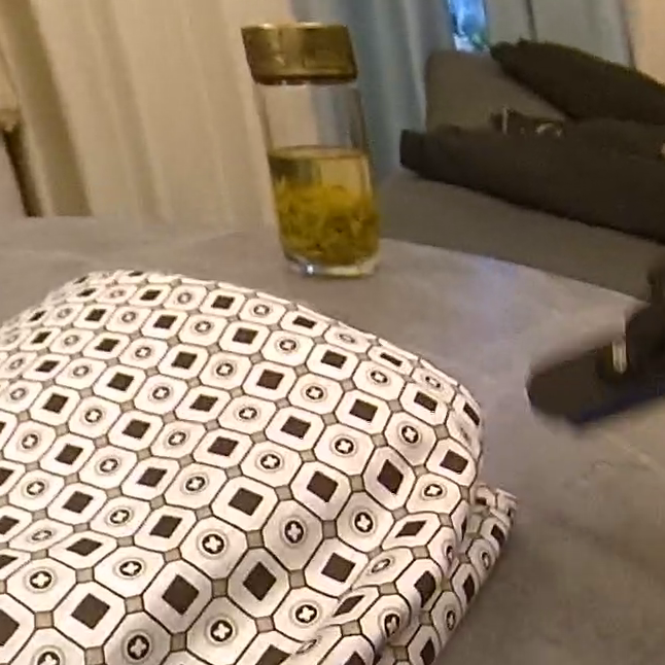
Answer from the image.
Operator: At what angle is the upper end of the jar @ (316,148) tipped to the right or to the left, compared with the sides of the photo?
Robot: 9° left
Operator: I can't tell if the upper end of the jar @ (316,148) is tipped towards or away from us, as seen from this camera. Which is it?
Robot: Towards
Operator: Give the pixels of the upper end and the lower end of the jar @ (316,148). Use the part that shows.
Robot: (292,23) and (331,276)
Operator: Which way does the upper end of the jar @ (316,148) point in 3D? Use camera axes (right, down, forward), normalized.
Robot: x=0.00, y=-0.92, z=-0.39
